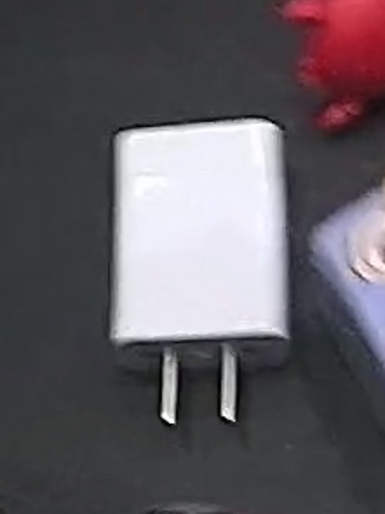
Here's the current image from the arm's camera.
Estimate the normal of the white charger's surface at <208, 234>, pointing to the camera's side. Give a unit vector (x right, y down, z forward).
[-0.10, -0.36, -0.93]
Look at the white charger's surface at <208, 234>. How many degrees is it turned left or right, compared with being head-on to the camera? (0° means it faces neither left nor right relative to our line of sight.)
6 degrees left.
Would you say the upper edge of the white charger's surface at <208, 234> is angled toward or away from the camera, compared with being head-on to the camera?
Away.
